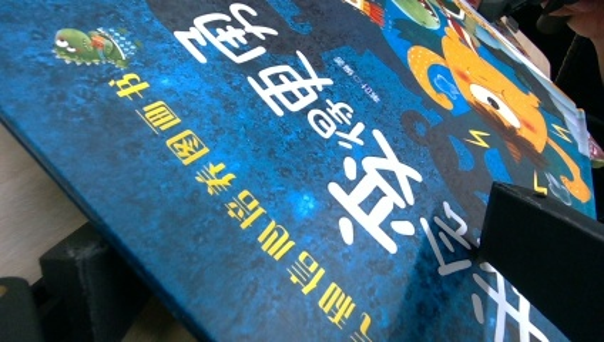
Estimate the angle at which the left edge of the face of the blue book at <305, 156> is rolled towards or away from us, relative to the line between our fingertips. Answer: 25° towards.
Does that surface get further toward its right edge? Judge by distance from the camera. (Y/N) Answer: Y
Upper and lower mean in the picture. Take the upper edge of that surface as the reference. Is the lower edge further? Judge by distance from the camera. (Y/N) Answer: N
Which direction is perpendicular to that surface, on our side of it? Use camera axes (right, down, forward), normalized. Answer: (0.43, -0.48, -0.76)
